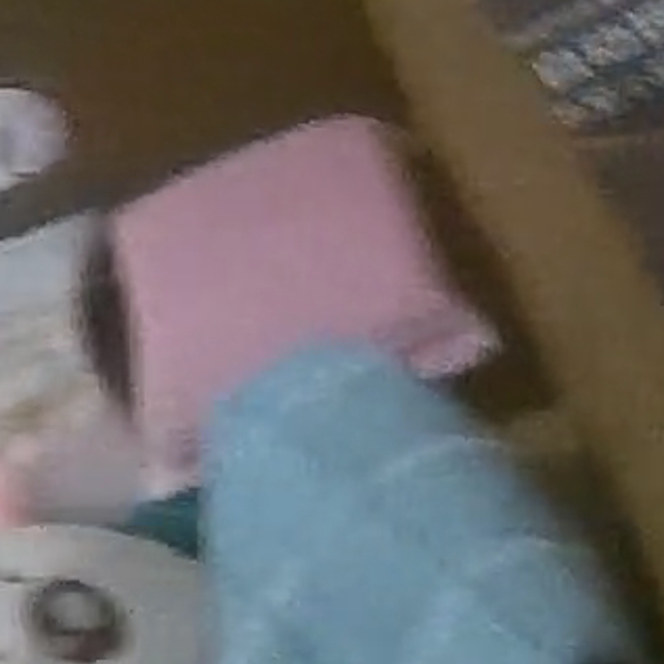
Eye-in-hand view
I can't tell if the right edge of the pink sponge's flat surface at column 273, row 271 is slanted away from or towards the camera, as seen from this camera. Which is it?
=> Towards.
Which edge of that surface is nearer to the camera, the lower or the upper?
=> Lower.
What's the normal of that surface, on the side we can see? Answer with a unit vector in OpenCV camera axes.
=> x=-0.41, y=-0.64, z=-0.65
